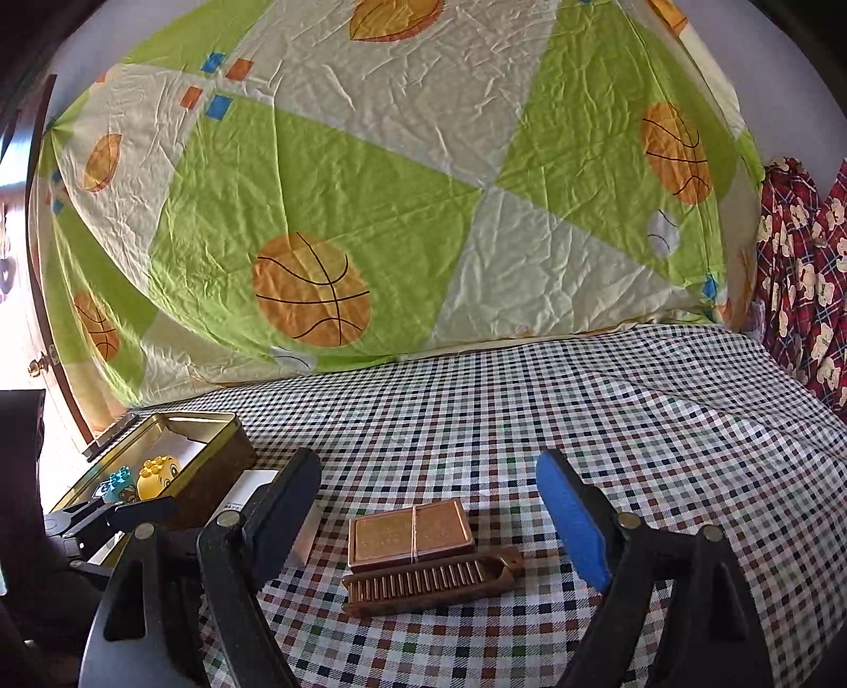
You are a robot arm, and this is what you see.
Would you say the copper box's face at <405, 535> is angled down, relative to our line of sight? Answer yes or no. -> No
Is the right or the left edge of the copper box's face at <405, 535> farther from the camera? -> Left
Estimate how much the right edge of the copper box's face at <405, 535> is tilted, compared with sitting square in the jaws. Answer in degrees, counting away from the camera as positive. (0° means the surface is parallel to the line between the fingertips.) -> -10
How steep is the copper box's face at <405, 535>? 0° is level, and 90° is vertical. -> 3°
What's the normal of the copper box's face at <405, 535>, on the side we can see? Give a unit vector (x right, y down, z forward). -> [-0.18, -0.94, -0.30]
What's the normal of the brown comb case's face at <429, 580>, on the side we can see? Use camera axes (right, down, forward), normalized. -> [-0.17, -0.87, -0.46]
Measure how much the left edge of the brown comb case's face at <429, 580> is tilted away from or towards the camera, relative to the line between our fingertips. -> 10° away
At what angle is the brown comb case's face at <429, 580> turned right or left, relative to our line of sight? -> 10° left
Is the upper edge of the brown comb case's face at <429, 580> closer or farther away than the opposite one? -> Farther away
